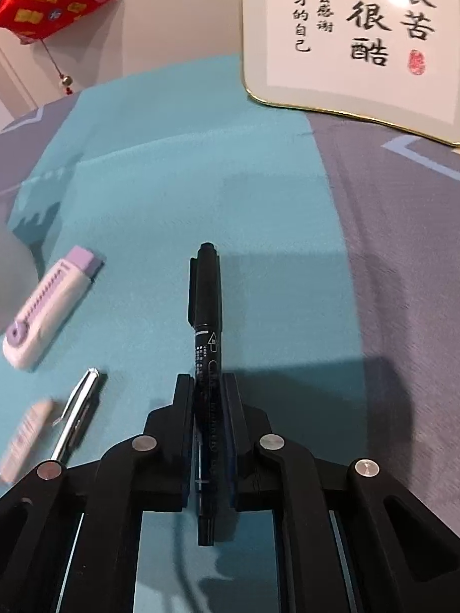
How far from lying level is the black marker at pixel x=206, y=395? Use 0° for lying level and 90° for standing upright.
0°
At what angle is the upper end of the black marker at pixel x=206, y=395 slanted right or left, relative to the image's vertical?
0°
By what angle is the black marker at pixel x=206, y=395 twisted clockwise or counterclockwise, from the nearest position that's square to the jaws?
0°
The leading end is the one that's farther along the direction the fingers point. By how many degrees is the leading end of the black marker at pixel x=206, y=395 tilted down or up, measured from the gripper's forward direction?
up by 50°
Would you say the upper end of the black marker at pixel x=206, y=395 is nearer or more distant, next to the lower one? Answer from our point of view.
more distant
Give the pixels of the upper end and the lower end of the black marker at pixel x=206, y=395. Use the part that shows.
x=205, y=243 and x=207, y=545
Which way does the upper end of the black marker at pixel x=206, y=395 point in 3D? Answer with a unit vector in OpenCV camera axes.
(-0.04, -0.91, 0.41)
